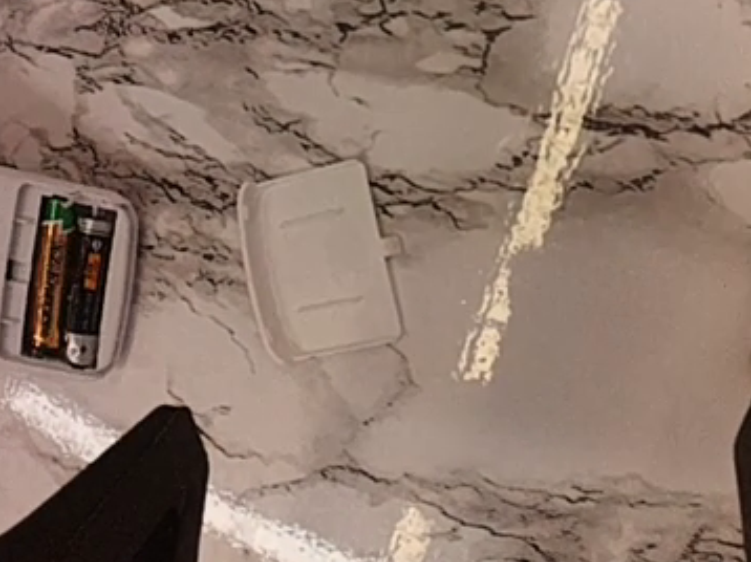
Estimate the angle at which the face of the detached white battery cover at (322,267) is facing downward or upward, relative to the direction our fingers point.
41° upward
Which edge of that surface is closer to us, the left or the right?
The right edge
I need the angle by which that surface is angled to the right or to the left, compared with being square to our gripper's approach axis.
5° to the left
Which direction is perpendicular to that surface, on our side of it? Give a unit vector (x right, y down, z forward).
(-0.17, 0.02, -0.98)
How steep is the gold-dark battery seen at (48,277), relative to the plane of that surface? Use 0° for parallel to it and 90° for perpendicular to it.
4°
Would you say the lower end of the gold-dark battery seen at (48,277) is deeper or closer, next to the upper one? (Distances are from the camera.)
Deeper
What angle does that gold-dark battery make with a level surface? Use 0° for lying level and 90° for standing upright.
4°
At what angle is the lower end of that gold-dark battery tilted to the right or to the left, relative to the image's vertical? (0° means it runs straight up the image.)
6° to the left
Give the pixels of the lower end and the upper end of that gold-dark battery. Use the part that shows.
(41,358) and (57,196)
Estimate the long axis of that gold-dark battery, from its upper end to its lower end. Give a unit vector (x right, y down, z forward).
(-0.12, 0.99, 0.10)
